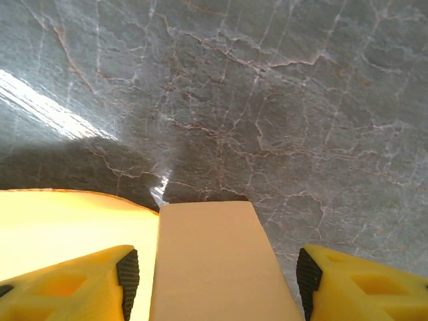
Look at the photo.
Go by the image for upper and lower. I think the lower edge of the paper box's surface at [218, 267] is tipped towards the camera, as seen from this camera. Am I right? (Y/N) Y
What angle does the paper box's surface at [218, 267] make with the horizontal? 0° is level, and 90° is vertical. 89 degrees.
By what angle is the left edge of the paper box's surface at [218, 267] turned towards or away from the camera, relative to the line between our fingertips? 2 degrees towards the camera.
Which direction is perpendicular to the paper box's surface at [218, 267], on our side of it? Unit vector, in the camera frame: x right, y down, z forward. [0.02, -0.90, -0.43]
